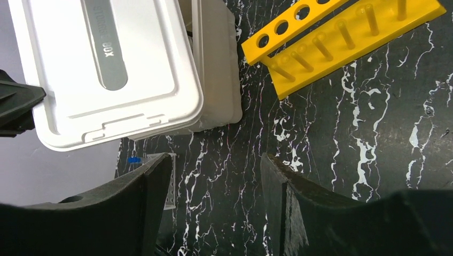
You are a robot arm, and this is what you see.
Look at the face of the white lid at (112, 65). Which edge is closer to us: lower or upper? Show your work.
Normal (right, down, forward): (0.01, -0.10, -0.99)
Result: The lower edge.
